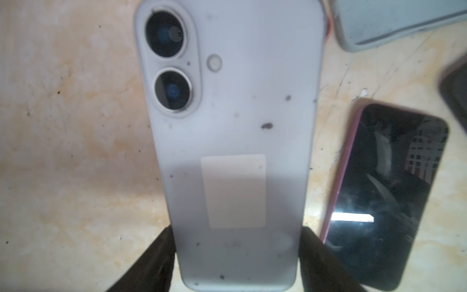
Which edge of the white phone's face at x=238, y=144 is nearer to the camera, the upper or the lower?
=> upper
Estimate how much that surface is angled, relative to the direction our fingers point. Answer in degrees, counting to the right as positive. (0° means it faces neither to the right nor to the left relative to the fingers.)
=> -2
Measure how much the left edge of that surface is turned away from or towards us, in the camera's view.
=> 0°
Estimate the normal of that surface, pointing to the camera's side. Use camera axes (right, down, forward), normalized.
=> (-0.03, 0.33, -0.94)
